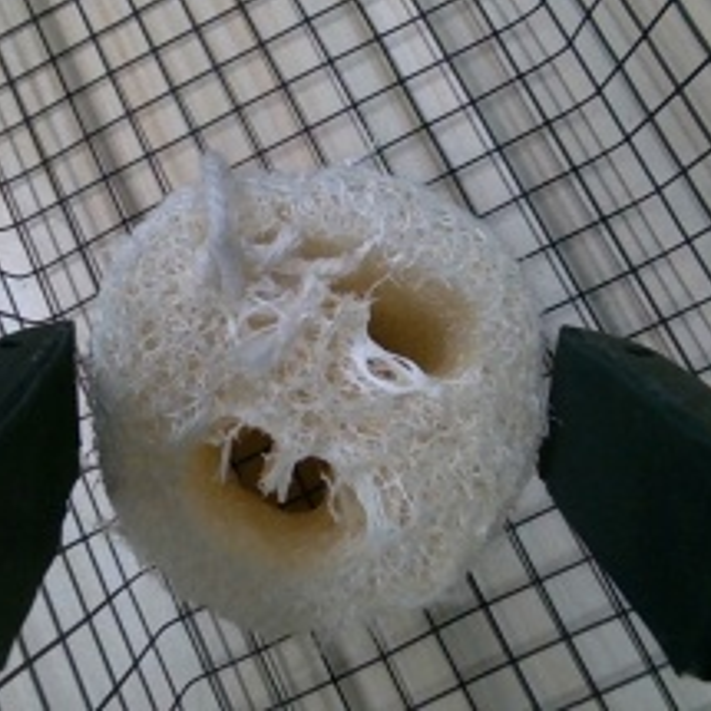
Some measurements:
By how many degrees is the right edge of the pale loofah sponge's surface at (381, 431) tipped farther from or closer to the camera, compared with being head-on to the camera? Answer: Farther from the camera by 10°
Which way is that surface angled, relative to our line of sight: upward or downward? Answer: Downward
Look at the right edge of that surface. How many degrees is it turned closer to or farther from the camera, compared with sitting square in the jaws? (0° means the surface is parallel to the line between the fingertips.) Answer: Closer to the camera by 1°
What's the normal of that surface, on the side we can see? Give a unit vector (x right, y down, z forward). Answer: [0.14, 0.10, -0.99]
